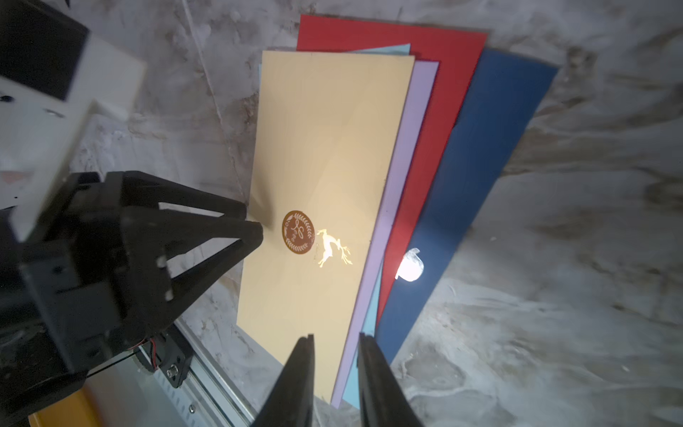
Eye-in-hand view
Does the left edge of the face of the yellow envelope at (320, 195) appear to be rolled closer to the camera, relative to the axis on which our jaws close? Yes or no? No
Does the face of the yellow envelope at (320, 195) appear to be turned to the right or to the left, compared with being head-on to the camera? Left
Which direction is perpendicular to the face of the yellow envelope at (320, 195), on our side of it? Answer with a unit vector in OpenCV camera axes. x=-0.44, y=0.17, z=-0.88
